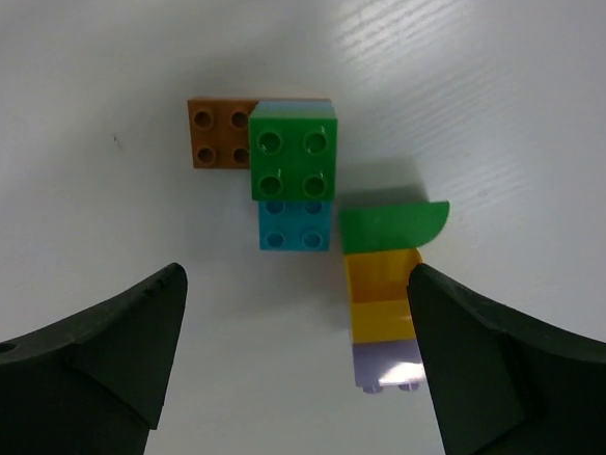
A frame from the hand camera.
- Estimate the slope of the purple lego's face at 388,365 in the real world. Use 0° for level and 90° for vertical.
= 3 deg
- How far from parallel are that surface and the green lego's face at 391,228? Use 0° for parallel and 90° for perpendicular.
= 23 deg
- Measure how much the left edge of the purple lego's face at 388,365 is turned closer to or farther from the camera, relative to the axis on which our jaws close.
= 3 deg farther from the camera
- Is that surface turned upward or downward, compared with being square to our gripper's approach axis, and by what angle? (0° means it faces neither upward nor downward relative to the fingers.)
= 25 deg upward
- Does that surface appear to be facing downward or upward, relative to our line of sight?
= downward
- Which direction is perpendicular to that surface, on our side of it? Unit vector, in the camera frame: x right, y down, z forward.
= x=-0.05, y=0.43, z=-0.90
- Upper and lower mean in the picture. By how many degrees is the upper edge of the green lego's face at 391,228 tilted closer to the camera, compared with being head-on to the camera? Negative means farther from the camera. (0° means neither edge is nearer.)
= 4
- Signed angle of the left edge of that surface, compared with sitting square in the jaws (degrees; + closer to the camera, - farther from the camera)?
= -11
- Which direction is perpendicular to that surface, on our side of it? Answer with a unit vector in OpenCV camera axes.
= x=-0.18, y=0.07, z=-0.98
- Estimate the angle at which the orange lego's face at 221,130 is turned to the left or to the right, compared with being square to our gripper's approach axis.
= 2 deg to the right
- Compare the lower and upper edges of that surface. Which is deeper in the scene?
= the lower edge
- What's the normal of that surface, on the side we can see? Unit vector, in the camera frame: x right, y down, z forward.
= x=0.05, y=0.40, z=-0.92
